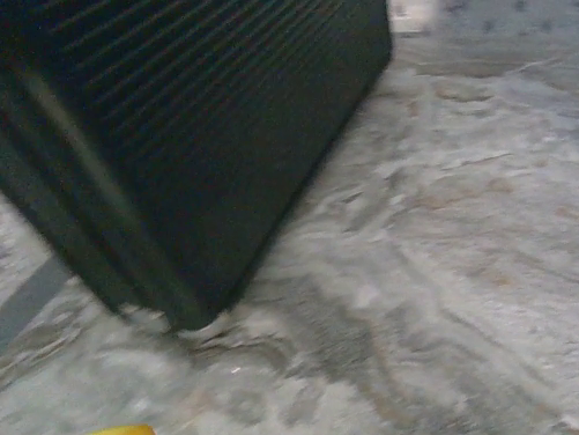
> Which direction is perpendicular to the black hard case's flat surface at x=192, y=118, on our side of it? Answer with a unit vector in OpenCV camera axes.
[0.86, 0.11, -0.51]
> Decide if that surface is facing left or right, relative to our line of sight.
Right
